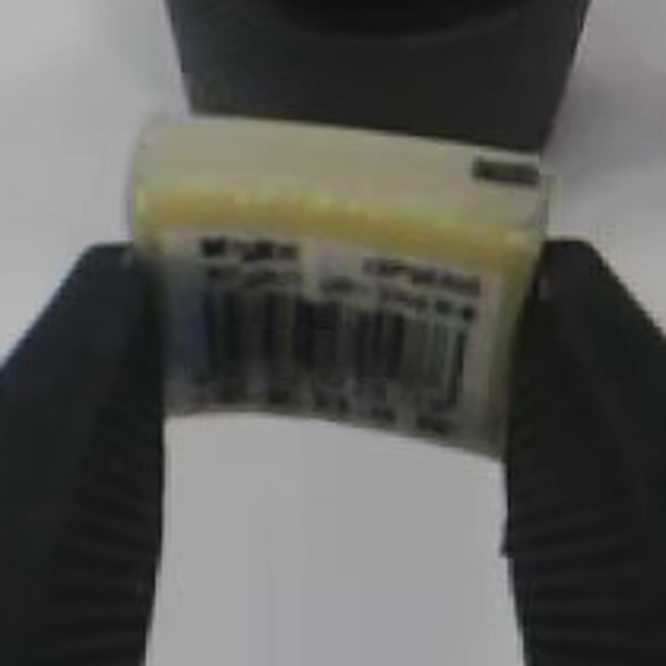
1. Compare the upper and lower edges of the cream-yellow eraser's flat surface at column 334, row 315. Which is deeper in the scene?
lower
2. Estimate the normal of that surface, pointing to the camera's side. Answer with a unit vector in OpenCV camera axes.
x=-0.12, y=0.73, z=-0.67
